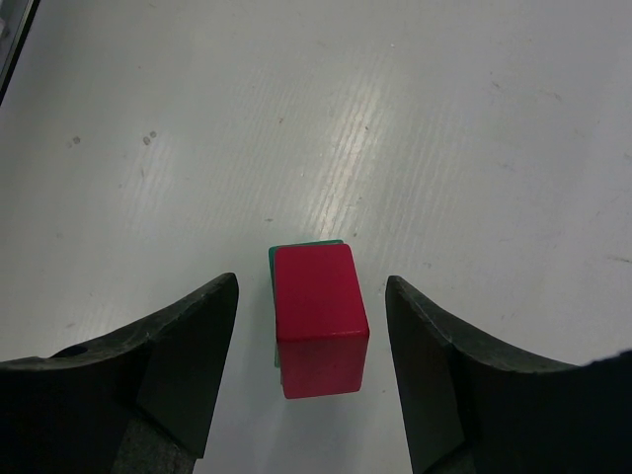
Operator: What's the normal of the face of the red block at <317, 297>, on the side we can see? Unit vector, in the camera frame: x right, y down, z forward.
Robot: x=0.01, y=-0.69, z=-0.73
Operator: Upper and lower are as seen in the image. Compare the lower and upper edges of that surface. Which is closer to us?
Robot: Lower.
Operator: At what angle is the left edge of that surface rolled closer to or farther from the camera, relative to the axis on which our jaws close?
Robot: Closer by 2°.
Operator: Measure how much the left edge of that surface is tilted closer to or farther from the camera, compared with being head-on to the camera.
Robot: Closer by 1°.
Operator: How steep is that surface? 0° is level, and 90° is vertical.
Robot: 42°.
